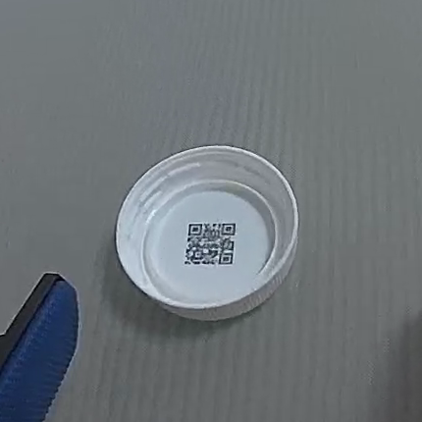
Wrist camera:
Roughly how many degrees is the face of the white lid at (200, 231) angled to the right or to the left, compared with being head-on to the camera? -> 8 deg to the left.
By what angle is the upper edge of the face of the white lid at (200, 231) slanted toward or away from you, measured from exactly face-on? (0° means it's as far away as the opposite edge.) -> 23 deg away from me.
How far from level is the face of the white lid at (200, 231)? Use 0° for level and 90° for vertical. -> 7 deg.
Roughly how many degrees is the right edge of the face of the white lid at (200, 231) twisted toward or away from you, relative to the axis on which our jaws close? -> 3 deg toward me.
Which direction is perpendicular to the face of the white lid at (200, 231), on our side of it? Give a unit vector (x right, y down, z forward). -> [-0.11, -0.41, -0.90]
